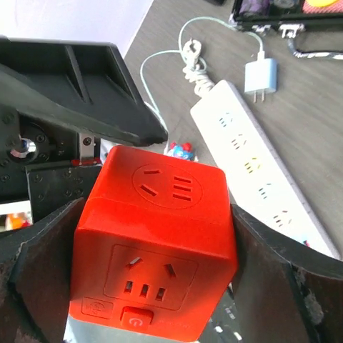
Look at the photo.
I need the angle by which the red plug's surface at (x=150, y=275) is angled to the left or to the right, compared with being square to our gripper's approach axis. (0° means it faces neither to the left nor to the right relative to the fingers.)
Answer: 4 degrees to the left
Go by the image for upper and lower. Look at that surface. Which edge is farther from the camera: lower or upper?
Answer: the lower edge
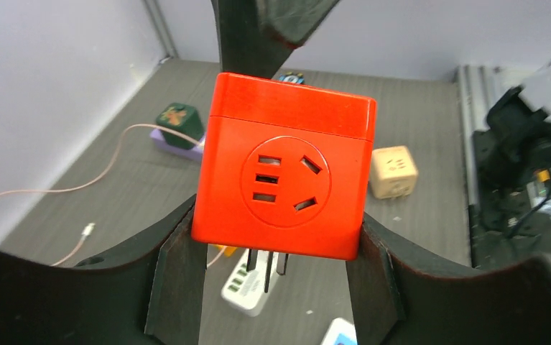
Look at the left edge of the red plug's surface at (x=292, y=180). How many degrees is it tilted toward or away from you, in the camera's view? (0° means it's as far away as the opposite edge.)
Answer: 6 degrees toward me
